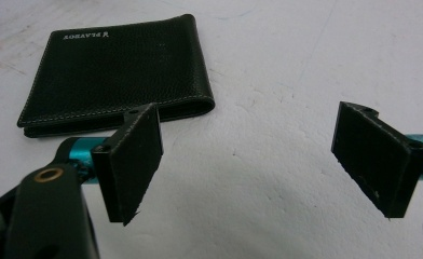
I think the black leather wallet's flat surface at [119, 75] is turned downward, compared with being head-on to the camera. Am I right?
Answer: no
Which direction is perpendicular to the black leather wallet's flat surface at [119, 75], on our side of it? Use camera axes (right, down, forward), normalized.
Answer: [-0.03, -0.56, -0.83]
